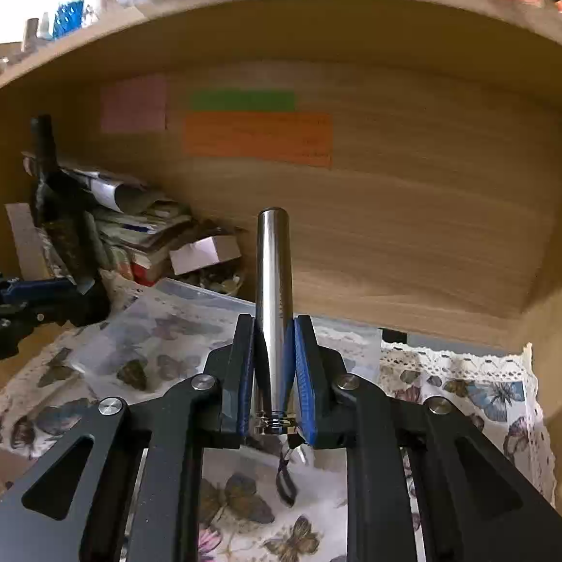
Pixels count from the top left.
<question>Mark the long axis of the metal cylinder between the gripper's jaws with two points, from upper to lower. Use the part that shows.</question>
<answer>x=273, y=208 and x=275, y=433</answer>
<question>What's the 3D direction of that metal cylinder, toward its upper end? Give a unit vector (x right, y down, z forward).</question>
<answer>x=-0.02, y=-0.84, z=0.54</answer>
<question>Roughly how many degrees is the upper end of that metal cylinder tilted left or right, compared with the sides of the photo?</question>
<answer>0°</answer>
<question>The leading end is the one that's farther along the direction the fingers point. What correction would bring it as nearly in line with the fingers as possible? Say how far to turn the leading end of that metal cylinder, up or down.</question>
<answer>turn it down by 37°</answer>
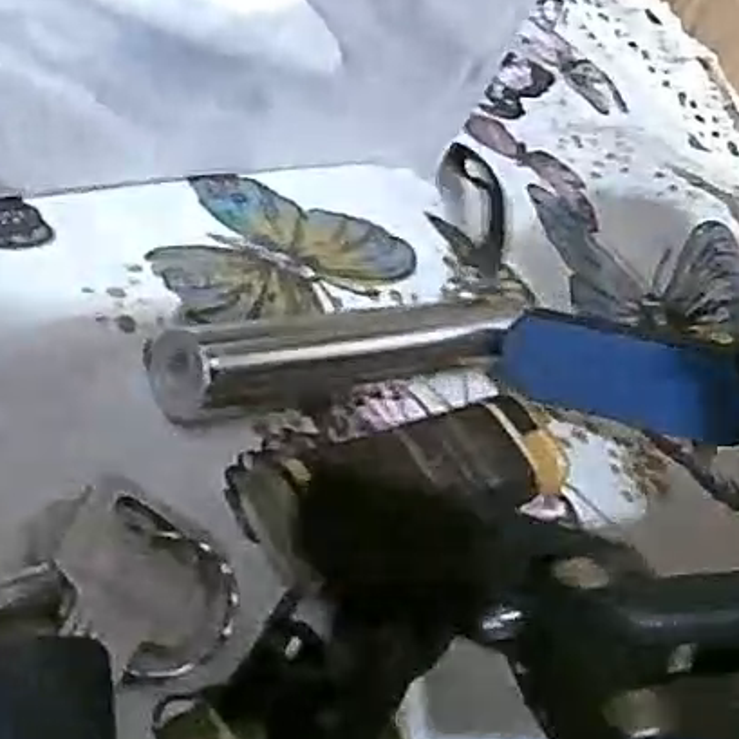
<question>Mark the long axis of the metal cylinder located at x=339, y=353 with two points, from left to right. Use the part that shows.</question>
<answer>x=149, y=388 and x=526, y=317</answer>
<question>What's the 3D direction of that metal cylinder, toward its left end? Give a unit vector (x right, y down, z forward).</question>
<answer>x=-0.72, y=0.14, z=-0.69</answer>
